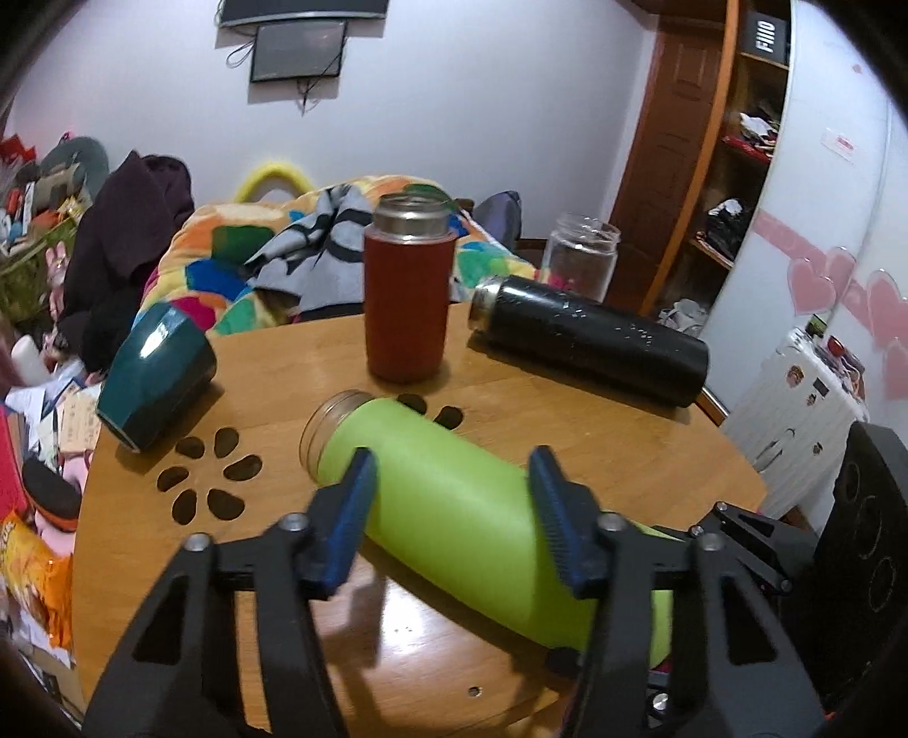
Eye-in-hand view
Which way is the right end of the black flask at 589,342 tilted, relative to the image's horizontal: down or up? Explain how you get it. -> Ends: right 703,386; left 470,303
Result: Down
